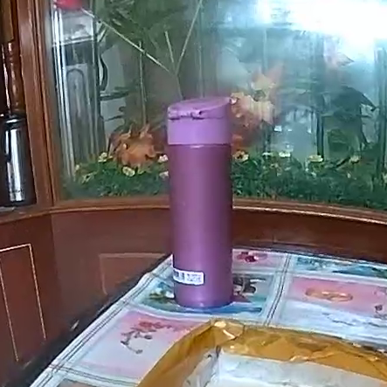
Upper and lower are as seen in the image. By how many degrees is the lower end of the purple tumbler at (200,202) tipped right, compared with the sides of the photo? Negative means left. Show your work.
Ends: lower (201,308); upper (197,97)
Result: 1
